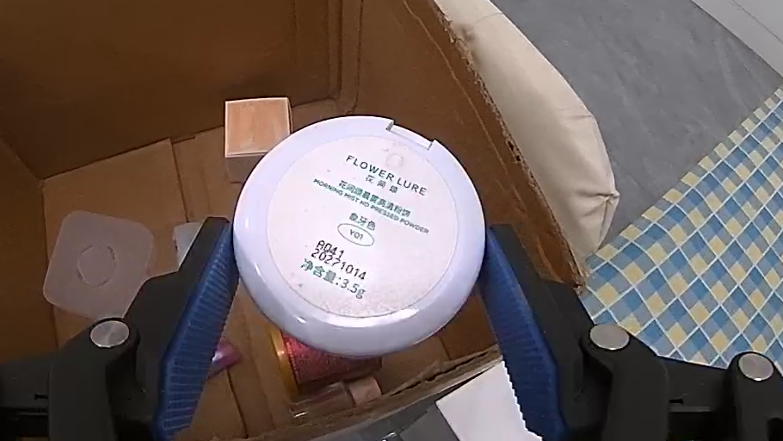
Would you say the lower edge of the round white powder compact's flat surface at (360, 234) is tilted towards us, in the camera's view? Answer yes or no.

Yes.

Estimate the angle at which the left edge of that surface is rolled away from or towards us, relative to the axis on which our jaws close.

2 degrees away from us.

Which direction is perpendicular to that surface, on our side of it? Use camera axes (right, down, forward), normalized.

(0.04, -0.32, -0.95)

